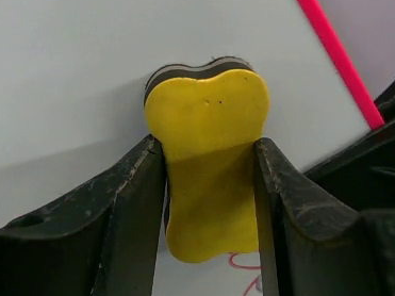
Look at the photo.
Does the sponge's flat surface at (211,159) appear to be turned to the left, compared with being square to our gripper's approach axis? No
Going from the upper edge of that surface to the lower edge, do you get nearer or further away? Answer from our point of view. Further away
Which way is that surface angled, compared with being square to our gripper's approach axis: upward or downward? Upward
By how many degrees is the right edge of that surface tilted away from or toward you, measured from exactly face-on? Away from me by 9°
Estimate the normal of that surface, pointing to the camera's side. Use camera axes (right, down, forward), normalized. [0.10, 0.48, -0.87]
